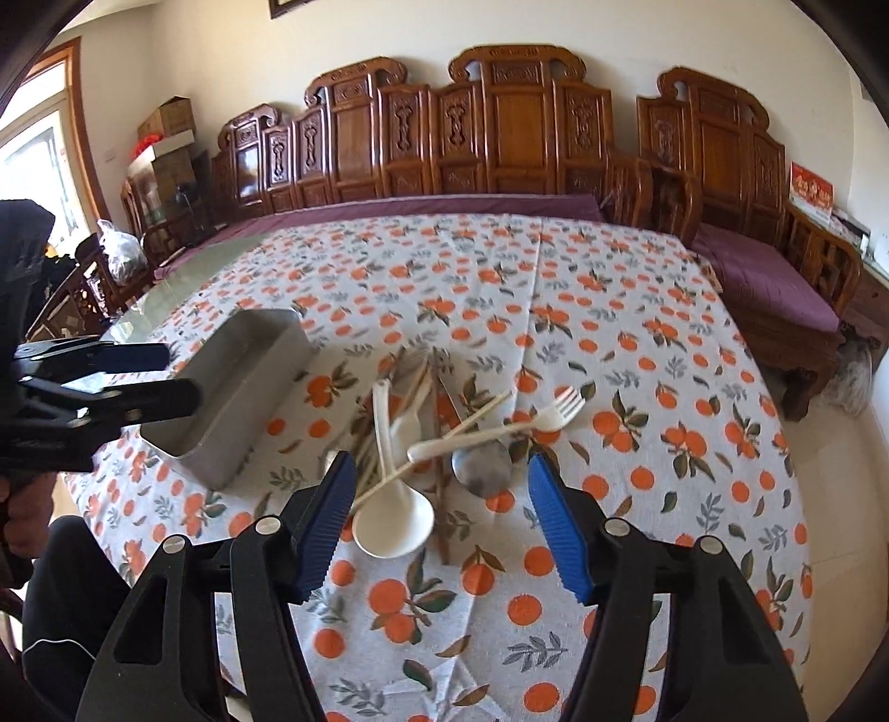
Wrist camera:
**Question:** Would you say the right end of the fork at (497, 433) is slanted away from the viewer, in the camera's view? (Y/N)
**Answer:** Y

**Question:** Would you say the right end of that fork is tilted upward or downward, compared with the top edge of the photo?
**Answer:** Upward.

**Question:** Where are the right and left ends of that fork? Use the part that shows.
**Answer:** (587, 408) and (407, 454)

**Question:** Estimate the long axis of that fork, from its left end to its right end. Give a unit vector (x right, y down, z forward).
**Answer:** (0.92, -0.13, 0.36)

